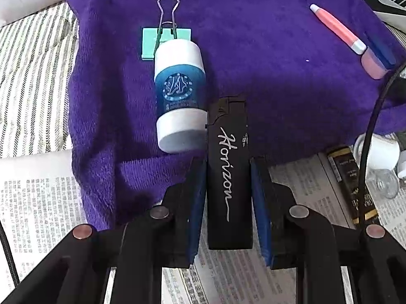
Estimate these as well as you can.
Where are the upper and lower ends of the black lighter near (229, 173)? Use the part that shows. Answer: (226, 97) and (231, 249)
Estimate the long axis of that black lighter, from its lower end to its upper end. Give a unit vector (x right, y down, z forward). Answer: (0.01, -0.96, 0.29)
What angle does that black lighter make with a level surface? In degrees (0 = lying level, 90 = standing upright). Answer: 5°.
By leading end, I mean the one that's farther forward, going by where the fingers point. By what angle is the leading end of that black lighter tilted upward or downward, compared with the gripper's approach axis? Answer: 46° up.
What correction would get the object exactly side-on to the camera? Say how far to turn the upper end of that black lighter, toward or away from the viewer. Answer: Turn it 13° toward the viewer.
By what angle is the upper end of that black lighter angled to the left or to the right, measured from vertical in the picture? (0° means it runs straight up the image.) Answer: 2° left.
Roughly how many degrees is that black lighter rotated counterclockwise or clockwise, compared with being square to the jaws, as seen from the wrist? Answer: 2° CCW.
